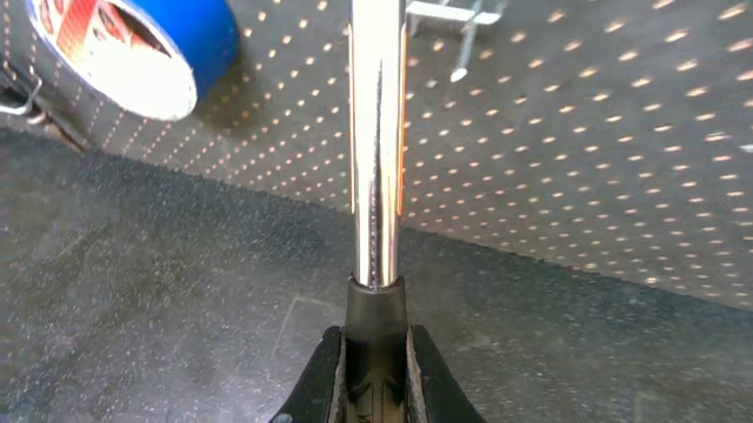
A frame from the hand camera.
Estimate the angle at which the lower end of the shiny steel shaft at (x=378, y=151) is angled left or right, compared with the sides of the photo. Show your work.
Ends: lower (x=378, y=287); upper (x=378, y=0)
Result: 0°.
